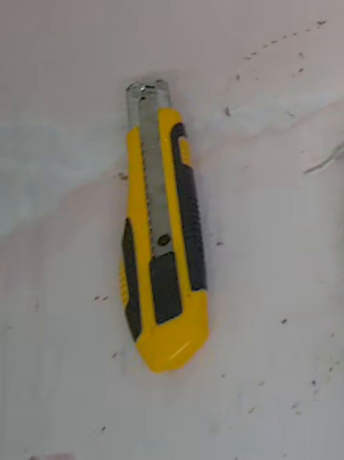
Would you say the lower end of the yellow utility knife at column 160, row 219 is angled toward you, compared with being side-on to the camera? yes
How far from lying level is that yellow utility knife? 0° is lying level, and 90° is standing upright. 1°
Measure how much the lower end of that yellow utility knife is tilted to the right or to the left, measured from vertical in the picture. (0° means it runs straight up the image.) right by 3°
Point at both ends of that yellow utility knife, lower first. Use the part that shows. column 168, row 370 and column 152, row 80
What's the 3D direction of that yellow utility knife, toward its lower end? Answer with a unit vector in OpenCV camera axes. [0.16, 0.91, -0.39]
